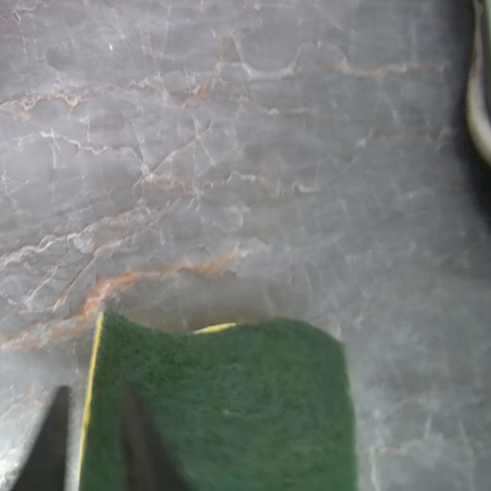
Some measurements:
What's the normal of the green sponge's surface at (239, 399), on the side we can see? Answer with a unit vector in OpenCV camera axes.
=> [0.53, -0.03, -0.85]
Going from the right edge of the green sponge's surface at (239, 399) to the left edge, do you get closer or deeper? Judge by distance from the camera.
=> closer
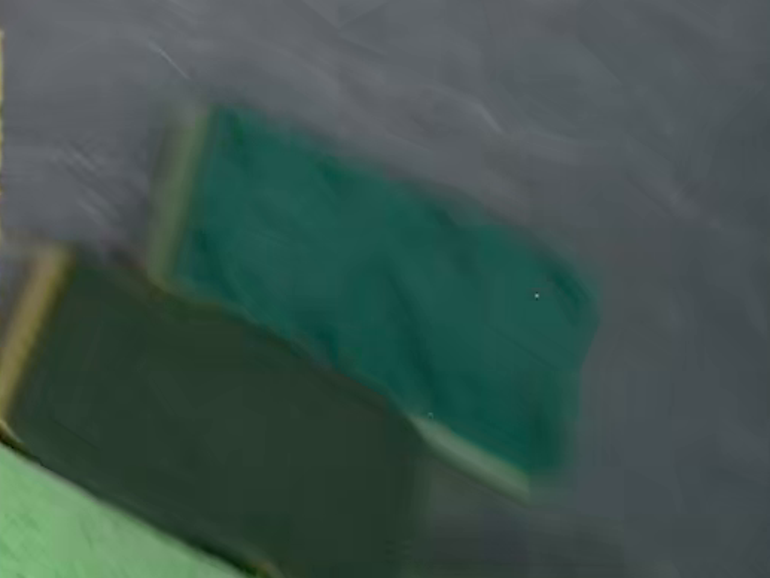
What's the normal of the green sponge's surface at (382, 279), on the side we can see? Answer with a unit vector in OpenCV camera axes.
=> [0.63, -0.17, -0.76]
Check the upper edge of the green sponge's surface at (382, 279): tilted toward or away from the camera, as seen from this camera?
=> away
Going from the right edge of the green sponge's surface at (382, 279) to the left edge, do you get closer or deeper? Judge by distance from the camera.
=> closer
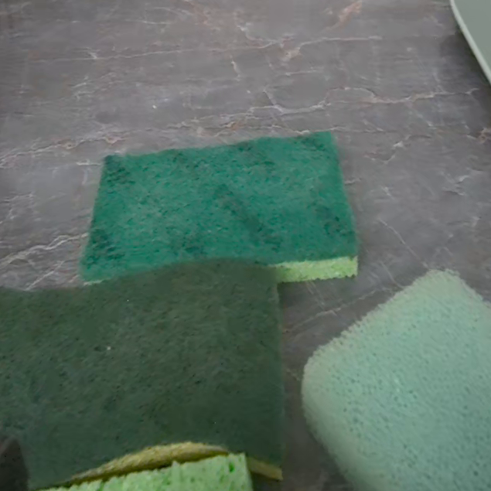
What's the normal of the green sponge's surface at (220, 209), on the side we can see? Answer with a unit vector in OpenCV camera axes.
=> [-0.07, -0.63, -0.77]
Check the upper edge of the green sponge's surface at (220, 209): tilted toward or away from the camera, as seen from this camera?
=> away
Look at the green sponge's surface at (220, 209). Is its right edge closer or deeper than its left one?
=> closer
